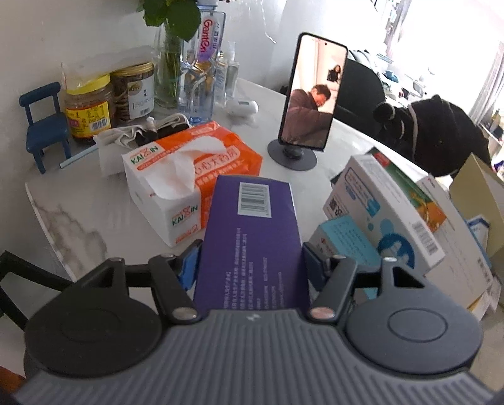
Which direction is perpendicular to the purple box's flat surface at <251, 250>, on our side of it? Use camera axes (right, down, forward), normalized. [0.09, -0.73, -0.68]
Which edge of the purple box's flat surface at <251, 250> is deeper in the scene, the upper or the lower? the upper edge
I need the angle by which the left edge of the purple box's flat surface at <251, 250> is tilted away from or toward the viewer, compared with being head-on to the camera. toward the viewer by 6°
